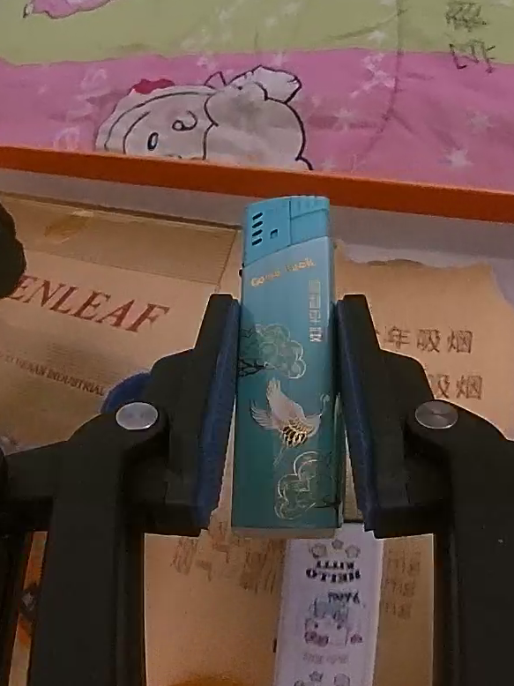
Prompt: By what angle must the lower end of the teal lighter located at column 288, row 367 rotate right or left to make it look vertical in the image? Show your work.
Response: Ends: lower column 286, row 536; upper column 291, row 196
Result: turn it right by 1 degree

